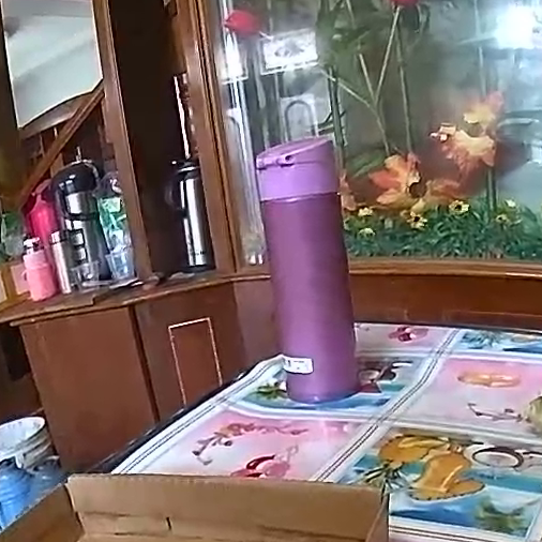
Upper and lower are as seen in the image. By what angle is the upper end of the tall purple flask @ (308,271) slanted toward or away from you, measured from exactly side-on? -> 7 degrees toward me
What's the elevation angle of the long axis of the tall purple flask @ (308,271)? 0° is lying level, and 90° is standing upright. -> 88 degrees
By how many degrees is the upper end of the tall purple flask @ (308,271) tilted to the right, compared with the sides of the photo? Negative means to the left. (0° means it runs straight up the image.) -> -8
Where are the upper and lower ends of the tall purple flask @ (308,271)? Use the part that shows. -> (289,141) and (326,402)
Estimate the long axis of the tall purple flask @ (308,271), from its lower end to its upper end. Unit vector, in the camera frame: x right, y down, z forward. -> [-0.16, -0.98, -0.11]
